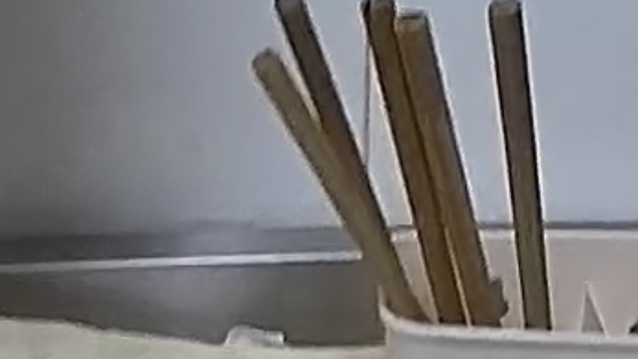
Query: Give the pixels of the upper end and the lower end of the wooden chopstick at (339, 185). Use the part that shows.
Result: (262, 49) and (418, 320)
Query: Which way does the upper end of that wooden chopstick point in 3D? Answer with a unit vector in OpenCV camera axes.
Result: (-0.43, -0.72, -0.54)
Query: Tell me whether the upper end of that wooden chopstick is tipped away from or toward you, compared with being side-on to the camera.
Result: Toward.
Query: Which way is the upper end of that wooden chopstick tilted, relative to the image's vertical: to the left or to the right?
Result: Left.
